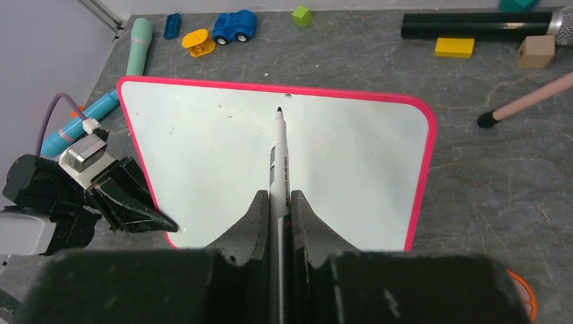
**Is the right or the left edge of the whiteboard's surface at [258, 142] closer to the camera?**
right

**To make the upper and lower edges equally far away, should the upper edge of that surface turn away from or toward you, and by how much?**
turn it away from me by 32 deg

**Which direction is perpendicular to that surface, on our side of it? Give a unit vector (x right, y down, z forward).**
(-0.38, 0.52, -0.76)

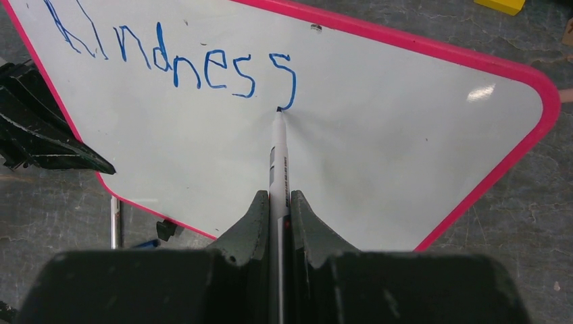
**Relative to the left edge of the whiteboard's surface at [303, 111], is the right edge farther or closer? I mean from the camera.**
closer

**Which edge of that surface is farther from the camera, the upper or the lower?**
lower

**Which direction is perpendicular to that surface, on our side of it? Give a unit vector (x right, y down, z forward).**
(-0.35, 0.66, -0.66)

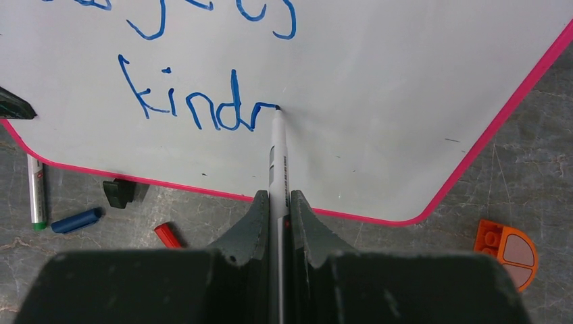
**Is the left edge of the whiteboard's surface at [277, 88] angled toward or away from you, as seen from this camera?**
away

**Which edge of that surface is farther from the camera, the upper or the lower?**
lower

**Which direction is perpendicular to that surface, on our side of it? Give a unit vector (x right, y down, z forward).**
(-0.14, 0.69, -0.71)

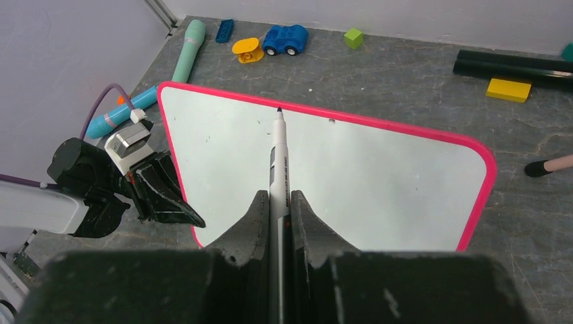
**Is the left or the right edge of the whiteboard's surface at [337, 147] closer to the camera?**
right

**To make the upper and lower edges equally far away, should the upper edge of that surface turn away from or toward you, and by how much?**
turn it away from me by 27 deg

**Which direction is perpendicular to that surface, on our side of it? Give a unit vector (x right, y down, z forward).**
(-0.50, 0.47, -0.73)

